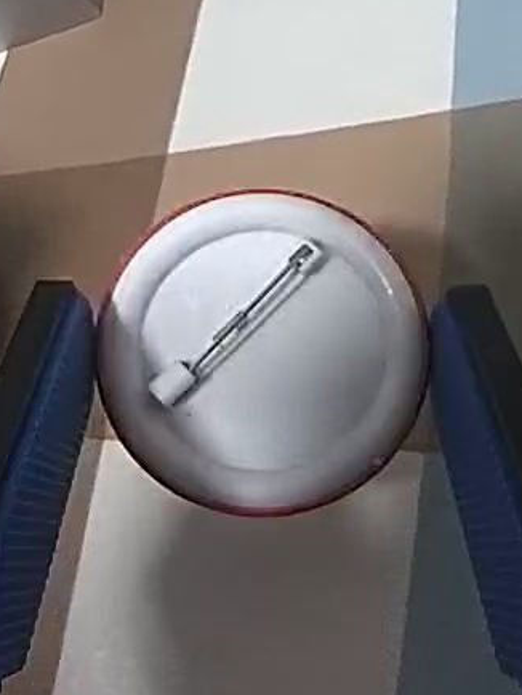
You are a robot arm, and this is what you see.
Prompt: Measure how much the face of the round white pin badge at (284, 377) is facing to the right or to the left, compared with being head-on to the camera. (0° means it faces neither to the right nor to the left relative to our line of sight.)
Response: Left by 2°

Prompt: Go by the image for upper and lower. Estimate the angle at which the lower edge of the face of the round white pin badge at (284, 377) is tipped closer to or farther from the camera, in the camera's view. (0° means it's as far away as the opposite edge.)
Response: Closer by 2°

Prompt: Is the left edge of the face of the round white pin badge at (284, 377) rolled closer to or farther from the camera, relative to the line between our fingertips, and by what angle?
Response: Farther by 3°

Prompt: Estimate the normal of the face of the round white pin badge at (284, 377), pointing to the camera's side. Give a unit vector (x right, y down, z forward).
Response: [-0.05, -0.07, -1.00]

